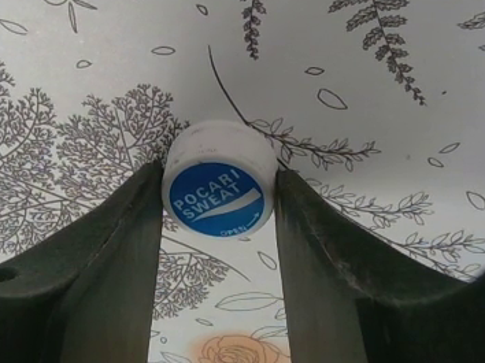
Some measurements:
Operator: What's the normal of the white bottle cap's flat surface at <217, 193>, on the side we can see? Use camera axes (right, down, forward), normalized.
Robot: x=-0.01, y=0.61, z=-0.79
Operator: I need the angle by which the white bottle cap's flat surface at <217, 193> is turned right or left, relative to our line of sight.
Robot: Left by 4 degrees
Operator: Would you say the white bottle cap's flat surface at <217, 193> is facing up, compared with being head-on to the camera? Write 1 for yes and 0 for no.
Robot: 0
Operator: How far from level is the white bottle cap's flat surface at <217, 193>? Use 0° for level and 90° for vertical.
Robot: 3 degrees
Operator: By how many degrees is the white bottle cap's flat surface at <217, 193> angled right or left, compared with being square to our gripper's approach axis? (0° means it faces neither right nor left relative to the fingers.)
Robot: Left by 2 degrees
